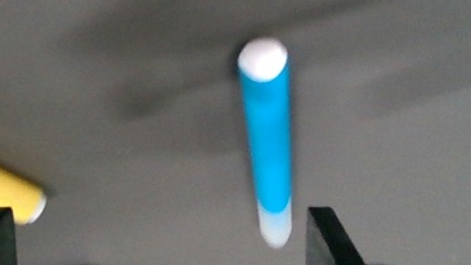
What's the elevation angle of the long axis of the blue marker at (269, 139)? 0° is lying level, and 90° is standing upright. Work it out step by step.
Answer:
Ends: lower (277, 247); upper (261, 38)
Axis, upper to lower (right, down, forward): (0.09, 0.57, 0.81)
Up: (0.07, 0.82, -0.57)
Result: 0°.
